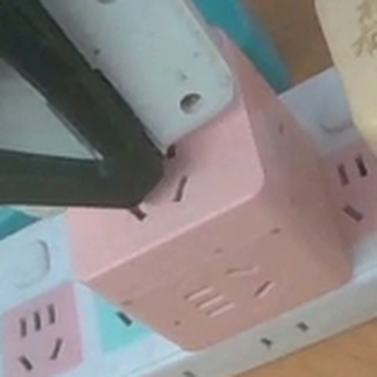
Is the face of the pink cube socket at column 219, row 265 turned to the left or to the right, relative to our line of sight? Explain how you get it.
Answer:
Normal (right, down, forward): x=0.16, y=0.77, z=-0.62
Result: to the right
